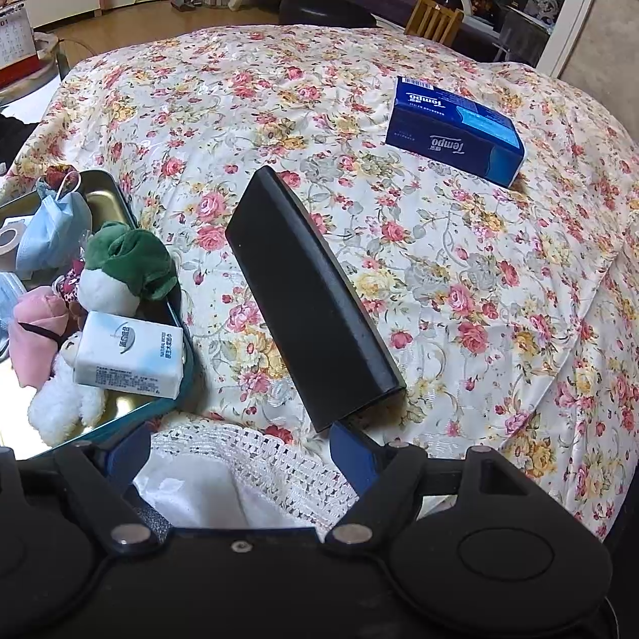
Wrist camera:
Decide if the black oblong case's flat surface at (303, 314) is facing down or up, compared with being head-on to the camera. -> Down.
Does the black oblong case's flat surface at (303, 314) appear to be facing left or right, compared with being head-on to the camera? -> Left.
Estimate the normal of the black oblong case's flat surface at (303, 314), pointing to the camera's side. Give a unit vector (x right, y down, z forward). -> (-0.74, 0.15, -0.66)
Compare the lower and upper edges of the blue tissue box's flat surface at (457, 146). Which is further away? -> The lower edge.
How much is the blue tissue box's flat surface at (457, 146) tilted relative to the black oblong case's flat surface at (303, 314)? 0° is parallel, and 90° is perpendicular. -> 47 degrees.
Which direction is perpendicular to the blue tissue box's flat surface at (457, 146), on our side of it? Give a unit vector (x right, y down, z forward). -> (-0.25, 0.78, -0.57)
